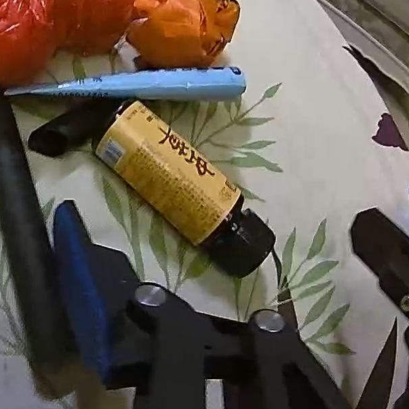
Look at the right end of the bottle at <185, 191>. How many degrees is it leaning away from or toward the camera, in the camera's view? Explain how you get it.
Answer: Ends: right <258, 266>; left <109, 117>
Axis, left to right (right, down, forward): [0.71, 0.69, 0.16]
Result: 7 deg away from the camera
